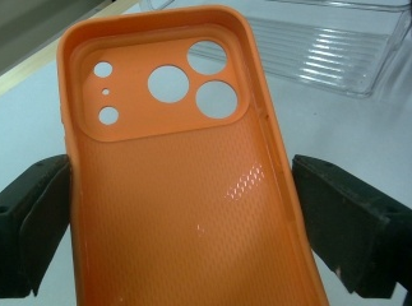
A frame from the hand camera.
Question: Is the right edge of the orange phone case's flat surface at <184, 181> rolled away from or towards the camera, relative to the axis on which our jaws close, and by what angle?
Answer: 1° towards

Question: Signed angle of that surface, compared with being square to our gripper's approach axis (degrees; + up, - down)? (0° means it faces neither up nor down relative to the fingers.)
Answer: 32

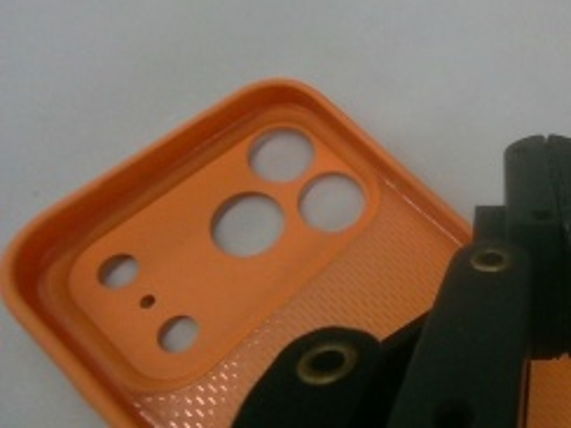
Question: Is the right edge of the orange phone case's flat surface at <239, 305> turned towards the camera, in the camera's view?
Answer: Yes

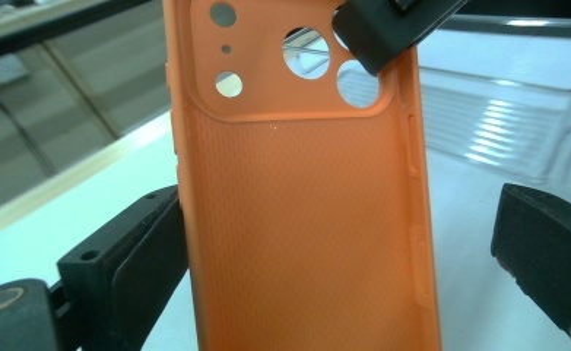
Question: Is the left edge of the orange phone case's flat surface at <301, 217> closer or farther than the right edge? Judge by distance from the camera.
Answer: Closer

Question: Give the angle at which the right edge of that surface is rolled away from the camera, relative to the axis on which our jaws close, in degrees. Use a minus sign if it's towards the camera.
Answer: 12

